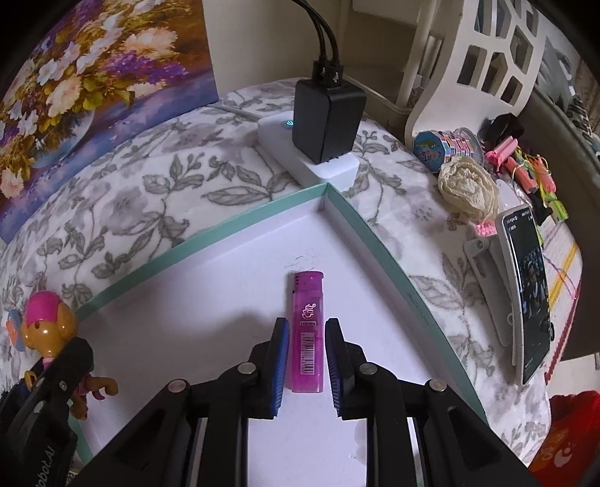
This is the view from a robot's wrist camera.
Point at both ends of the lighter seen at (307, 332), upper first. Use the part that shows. (307, 271) and (308, 392)
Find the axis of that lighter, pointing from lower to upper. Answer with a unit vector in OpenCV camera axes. (0.00, -0.86, 0.50)
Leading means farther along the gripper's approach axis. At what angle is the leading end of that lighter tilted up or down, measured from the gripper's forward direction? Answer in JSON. {"direction": "up", "degrees": 50}
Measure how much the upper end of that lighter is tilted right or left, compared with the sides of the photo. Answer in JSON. {"direction": "left", "degrees": 1}
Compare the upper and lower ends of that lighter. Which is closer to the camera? Lower
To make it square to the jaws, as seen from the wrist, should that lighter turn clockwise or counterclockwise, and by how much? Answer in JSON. {"turn": "clockwise", "degrees": 1}
